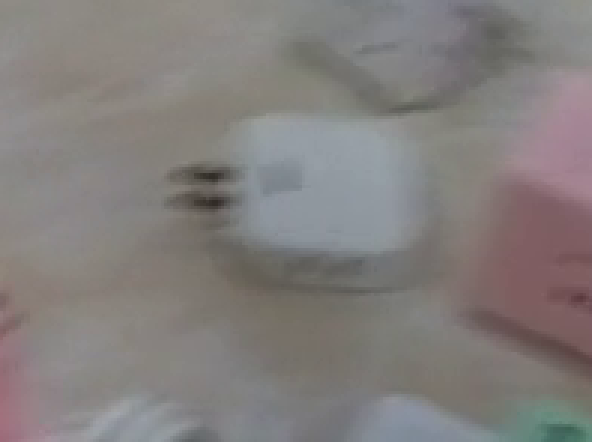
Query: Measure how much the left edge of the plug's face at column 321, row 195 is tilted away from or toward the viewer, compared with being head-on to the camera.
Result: Toward the viewer by 8 degrees.
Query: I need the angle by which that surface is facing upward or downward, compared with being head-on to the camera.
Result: Upward by 49 degrees.
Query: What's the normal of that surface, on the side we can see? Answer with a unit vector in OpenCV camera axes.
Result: x=0.08, y=-0.74, z=-0.67
